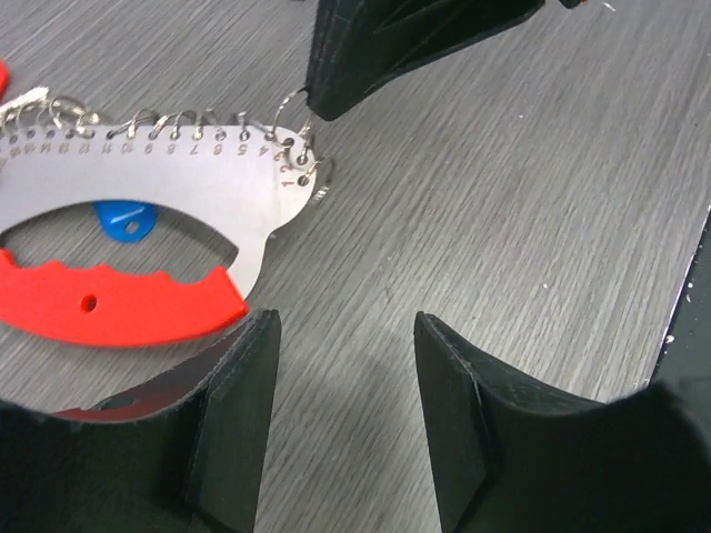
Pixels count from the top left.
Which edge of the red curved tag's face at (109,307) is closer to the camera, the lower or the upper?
The lower edge.
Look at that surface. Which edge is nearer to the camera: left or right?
The right edge.
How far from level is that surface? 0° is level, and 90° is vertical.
15 deg.
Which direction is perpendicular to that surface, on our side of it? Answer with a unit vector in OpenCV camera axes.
x=-0.14, y=-0.26, z=-0.96
